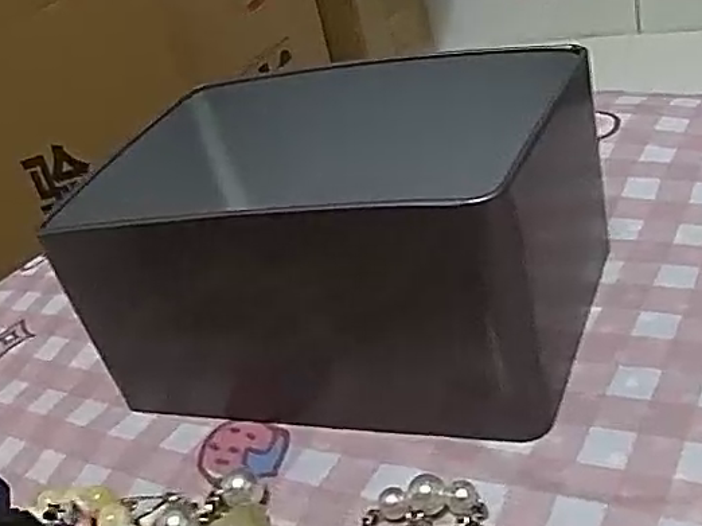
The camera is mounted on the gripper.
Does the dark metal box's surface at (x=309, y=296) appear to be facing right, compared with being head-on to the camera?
no
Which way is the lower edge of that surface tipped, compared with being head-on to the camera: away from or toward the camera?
away
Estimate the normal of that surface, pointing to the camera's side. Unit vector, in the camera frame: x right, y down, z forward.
[-0.39, 0.57, -0.73]
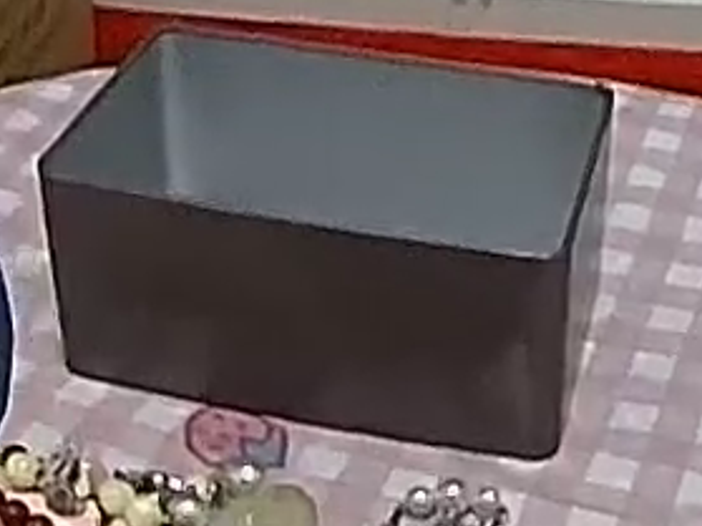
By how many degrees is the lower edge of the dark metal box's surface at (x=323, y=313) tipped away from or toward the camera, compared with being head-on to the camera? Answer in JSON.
{"direction": "away", "degrees": 37}
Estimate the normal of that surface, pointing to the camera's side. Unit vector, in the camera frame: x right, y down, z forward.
[-0.26, 0.55, -0.80]
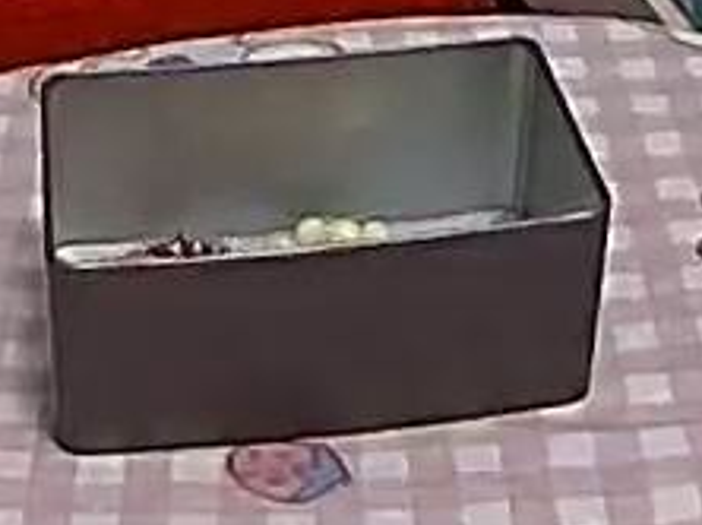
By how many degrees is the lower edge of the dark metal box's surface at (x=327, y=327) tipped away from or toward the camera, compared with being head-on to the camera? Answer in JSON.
{"direction": "away", "degrees": 39}
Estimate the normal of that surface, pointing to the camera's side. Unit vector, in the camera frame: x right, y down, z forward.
[0.16, 0.60, -0.78]
